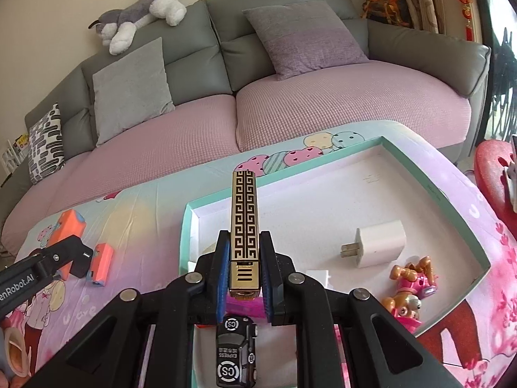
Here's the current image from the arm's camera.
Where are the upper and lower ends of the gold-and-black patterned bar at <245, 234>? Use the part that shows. <244, 167> and <246, 299>
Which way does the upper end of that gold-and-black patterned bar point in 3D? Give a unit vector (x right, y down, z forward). x=-0.05, y=-0.78, z=0.62
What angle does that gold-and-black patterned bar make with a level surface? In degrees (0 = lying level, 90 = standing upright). 7 degrees
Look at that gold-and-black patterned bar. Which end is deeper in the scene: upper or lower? upper
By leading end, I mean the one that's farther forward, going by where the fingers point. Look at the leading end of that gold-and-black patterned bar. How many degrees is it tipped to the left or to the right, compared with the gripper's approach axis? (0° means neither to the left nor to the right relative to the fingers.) 0 degrees
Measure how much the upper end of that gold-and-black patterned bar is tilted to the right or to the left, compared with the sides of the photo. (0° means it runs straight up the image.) 1 degree left
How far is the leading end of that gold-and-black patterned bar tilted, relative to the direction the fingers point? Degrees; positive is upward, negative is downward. 33
